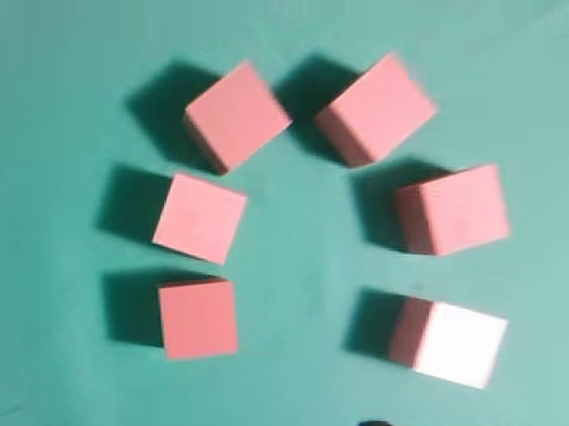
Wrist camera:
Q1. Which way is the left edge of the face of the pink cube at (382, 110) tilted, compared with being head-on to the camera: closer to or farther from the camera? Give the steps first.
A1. Normal (right, down, forward): (0.20, -0.02, -0.98)
Result: Closer.

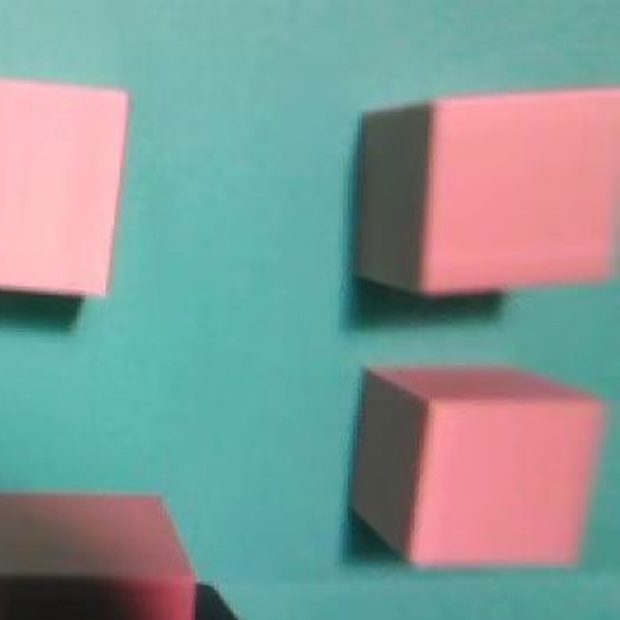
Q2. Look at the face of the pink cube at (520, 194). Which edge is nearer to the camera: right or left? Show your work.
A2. Normal (right, down, forward): (0.28, 0.22, -0.94)
Result: Left.

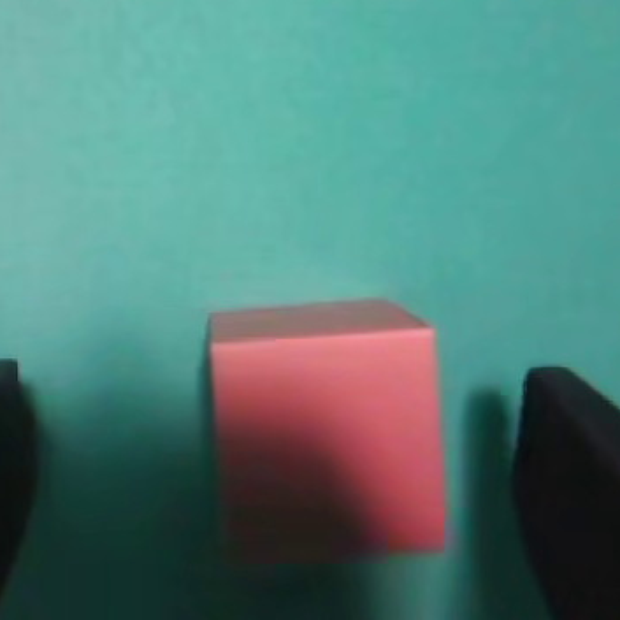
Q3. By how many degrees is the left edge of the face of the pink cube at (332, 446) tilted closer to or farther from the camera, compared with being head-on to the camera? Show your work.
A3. Normal (right, down, forward): (0.10, 0.14, -0.98)
Result: Closer by 8 degrees.

